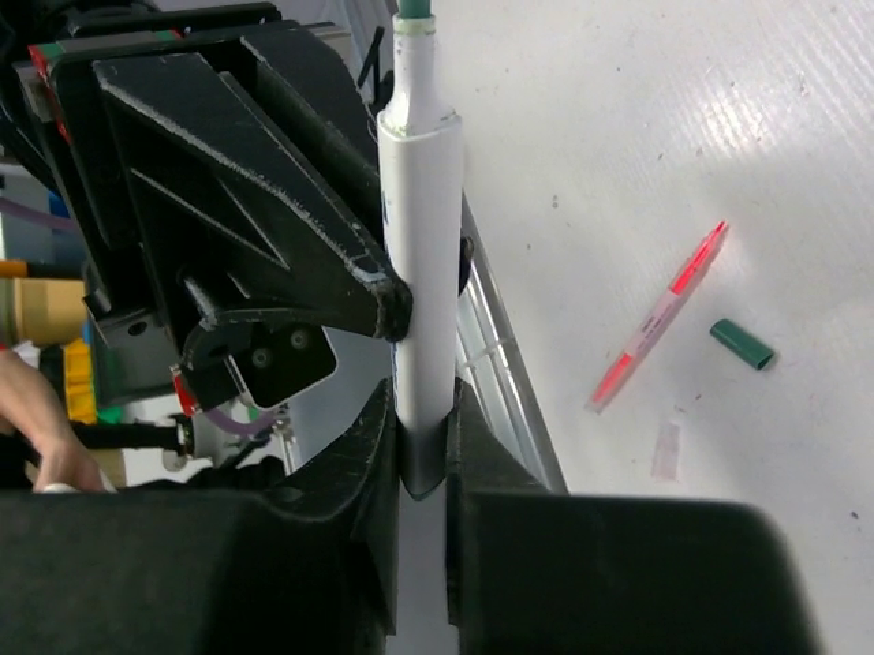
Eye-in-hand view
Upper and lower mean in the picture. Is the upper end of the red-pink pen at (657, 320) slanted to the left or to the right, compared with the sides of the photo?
to the right
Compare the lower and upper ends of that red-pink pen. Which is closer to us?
the upper end
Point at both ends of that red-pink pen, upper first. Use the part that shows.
(727, 223) and (592, 410)
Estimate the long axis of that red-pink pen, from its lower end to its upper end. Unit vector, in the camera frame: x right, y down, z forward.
(0.32, -0.75, -0.59)
